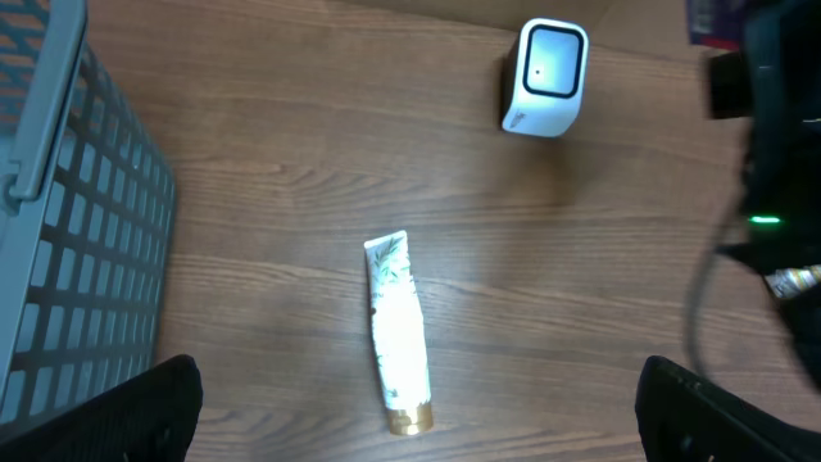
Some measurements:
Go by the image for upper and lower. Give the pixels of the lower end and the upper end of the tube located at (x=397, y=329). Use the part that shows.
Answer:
(x=410, y=435) and (x=386, y=233)
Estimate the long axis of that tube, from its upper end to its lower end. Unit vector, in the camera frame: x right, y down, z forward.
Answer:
(0.13, 0.98, -0.16)
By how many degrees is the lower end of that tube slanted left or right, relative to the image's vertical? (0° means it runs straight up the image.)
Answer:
7 degrees right
